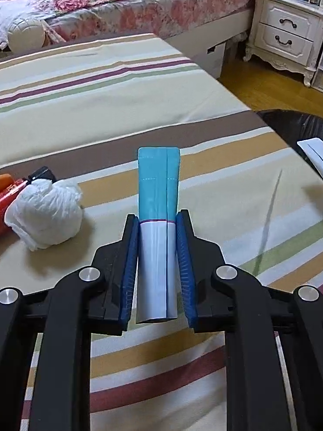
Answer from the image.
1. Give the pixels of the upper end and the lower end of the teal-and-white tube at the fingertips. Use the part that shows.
(158, 146) and (157, 324)
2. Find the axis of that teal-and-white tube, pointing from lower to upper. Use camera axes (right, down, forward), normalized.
(0.00, -0.90, 0.43)
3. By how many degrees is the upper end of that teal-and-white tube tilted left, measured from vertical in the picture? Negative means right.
0
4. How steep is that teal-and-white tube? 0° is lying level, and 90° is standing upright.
6°.
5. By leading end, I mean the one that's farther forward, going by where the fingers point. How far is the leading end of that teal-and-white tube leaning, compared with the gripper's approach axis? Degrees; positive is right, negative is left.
1
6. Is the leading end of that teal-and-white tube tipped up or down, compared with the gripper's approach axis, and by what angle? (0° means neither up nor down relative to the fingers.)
Up by 36°.
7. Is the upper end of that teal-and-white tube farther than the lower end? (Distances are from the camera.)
Yes.
